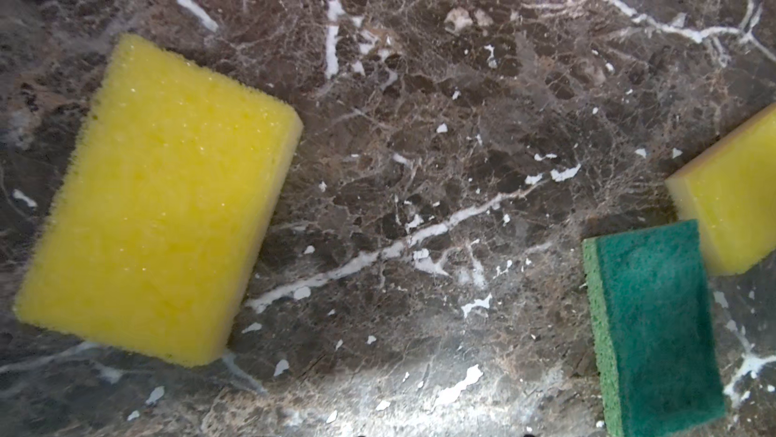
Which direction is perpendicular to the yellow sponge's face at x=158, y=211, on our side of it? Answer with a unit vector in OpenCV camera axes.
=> x=0.08, y=-0.15, z=-0.99
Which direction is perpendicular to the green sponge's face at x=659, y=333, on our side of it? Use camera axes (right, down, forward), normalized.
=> x=0.05, y=-0.15, z=-0.99
